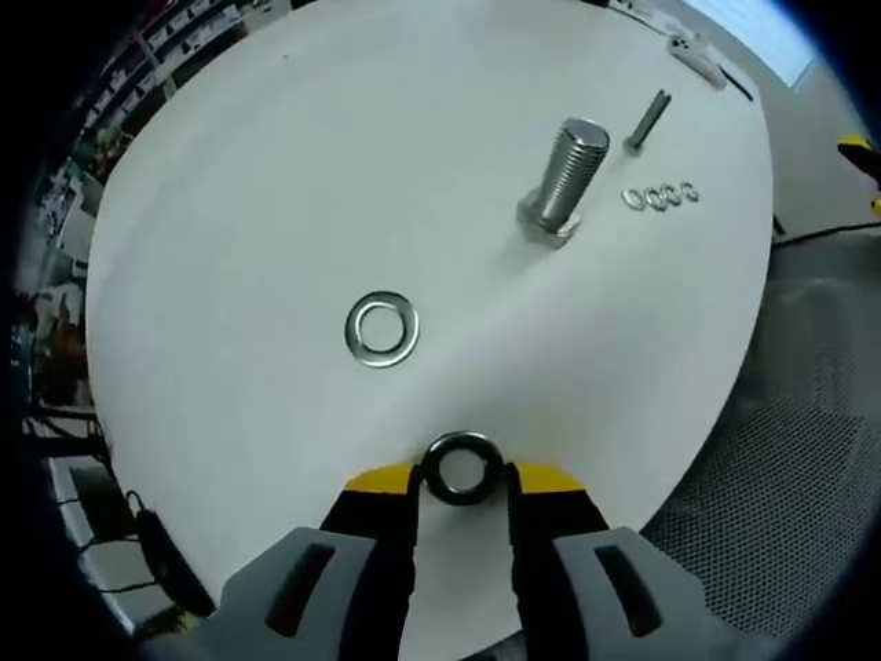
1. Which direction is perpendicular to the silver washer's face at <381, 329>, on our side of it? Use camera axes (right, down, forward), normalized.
x=-0.07, y=-0.18, z=-0.98
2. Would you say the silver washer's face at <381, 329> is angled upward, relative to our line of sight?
yes
